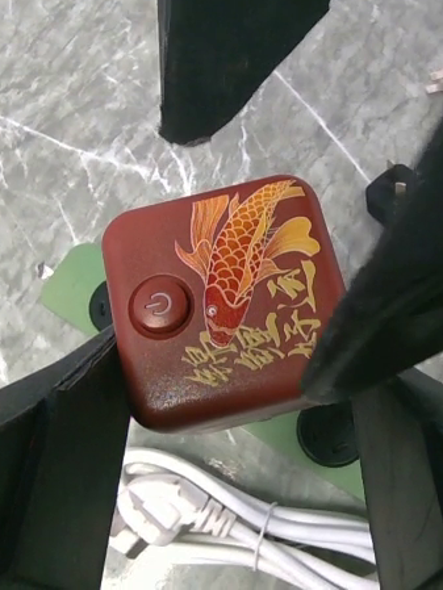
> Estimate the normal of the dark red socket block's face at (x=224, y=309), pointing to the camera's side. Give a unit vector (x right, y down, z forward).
[-0.12, -0.24, -0.96]
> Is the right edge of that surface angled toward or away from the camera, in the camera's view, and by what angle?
7° toward the camera
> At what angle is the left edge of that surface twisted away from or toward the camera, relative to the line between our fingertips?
2° away from the camera
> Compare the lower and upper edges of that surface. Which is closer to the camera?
the lower edge
